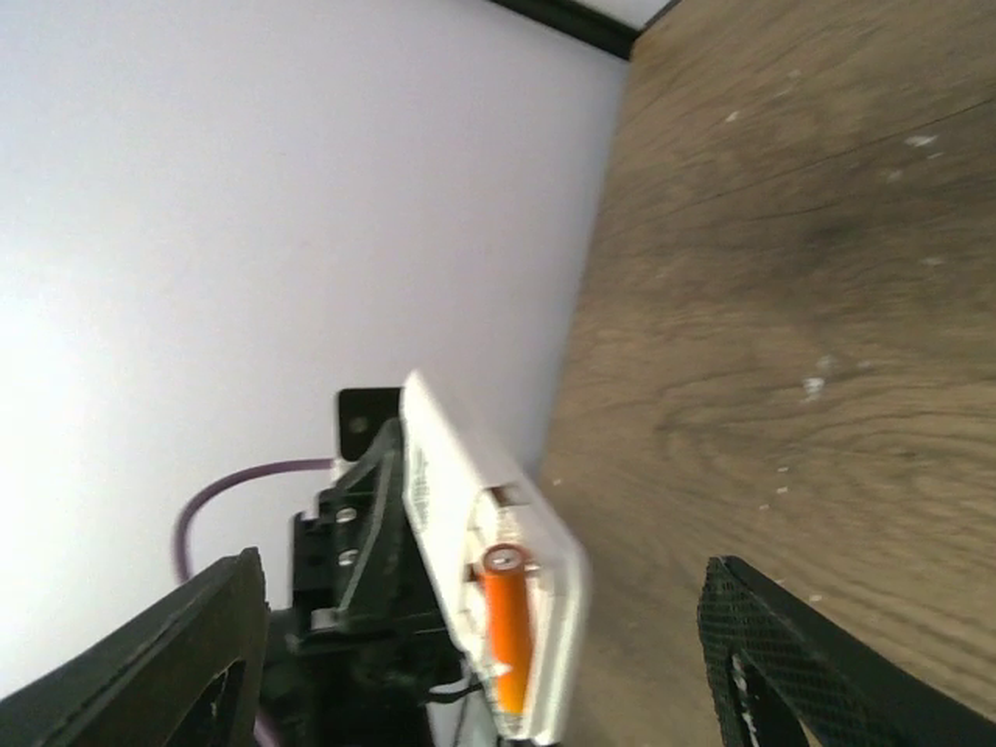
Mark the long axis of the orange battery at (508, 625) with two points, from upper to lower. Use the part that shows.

(502, 543) and (515, 715)

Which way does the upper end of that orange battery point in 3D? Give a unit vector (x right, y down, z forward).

(-0.07, -0.95, -0.29)

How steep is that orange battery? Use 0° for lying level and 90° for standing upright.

21°

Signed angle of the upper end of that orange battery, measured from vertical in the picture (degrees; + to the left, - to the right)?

4

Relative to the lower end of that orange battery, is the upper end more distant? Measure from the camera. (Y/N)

N

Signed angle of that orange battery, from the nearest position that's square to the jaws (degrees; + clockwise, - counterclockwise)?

-4

